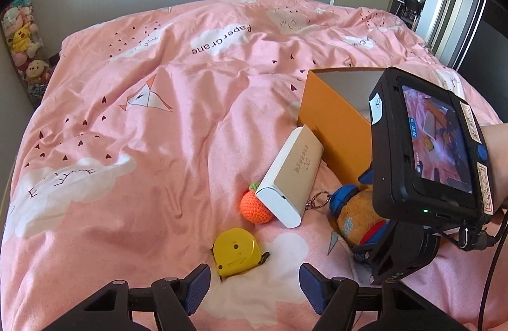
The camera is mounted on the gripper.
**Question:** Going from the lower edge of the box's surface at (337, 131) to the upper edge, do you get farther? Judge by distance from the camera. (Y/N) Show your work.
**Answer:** Normal (right, down, forward): (-0.90, 0.29, -0.31)
Result: N

